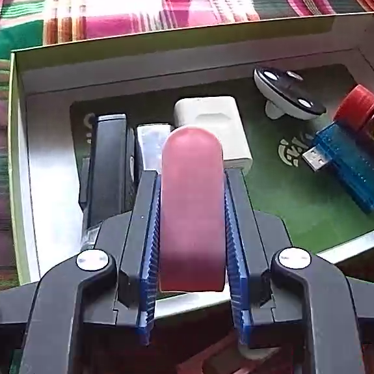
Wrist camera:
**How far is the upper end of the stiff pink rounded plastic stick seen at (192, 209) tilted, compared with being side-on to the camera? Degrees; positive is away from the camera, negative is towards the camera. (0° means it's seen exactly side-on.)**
11

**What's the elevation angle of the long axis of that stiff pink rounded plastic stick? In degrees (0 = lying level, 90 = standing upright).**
16 degrees

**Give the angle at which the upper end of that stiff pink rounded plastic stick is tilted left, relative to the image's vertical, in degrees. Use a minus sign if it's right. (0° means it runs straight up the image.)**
0

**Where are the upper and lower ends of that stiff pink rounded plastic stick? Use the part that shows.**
(192, 126) and (193, 291)

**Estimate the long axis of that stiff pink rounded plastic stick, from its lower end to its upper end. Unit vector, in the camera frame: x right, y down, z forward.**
x=0.00, y=-0.97, z=0.23

